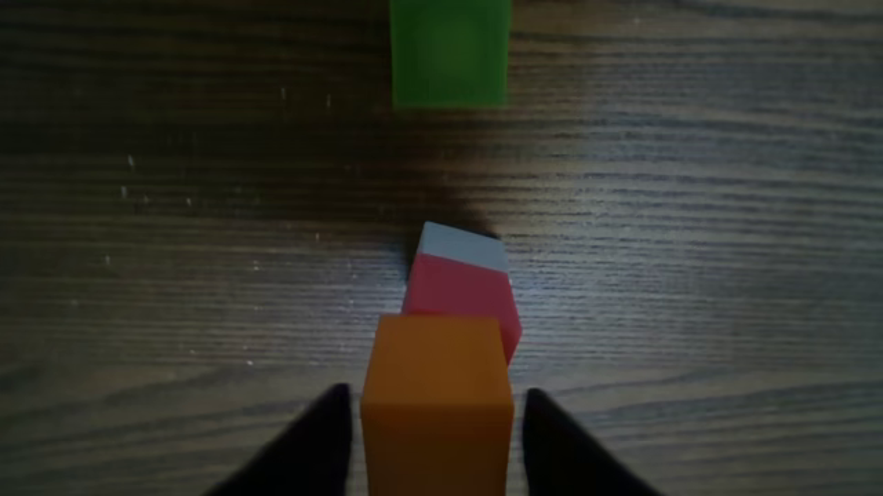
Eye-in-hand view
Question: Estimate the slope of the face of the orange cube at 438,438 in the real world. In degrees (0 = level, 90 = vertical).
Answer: 8°.

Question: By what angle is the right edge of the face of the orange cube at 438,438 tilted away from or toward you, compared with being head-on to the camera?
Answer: Away by 1°.

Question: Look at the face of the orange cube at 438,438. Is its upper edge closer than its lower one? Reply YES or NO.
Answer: YES

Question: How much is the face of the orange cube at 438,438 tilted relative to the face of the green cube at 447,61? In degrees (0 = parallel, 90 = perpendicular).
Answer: 7°.

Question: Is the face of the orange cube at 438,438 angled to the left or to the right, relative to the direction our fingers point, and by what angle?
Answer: Right by 4°.

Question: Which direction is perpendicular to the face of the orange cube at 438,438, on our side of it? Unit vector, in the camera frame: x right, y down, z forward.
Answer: [0.03, 0.28, -0.96]

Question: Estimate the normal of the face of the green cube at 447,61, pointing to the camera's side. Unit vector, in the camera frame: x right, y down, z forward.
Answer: [0.01, 0.39, -0.92]

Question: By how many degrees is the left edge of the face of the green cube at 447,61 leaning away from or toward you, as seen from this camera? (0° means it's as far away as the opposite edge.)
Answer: Toward by 1°.

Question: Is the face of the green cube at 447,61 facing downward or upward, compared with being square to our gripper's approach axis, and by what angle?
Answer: Up by 3°.

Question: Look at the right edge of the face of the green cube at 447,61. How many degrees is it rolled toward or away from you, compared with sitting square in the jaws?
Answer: Away by 3°.

